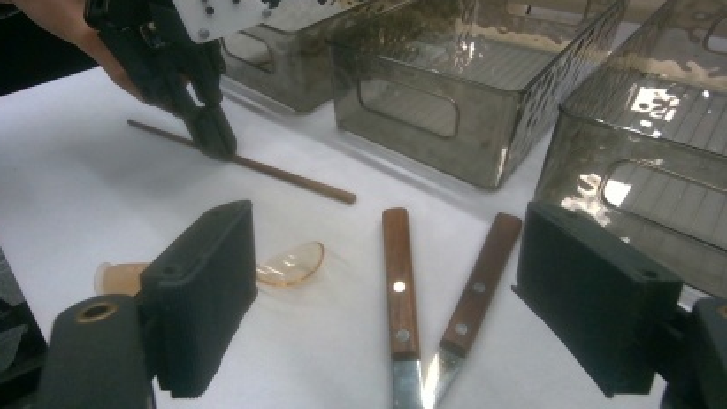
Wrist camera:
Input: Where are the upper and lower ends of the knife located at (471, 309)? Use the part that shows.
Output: (512, 216) and (427, 407)
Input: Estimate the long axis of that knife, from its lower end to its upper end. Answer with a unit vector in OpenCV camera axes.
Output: [0.51, -0.65, 0.56]
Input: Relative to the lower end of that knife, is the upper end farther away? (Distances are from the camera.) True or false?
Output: true
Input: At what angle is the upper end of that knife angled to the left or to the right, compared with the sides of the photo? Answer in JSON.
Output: {"direction": "right", "degrees": 24}
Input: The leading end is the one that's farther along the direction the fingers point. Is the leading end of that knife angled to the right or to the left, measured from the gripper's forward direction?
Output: right
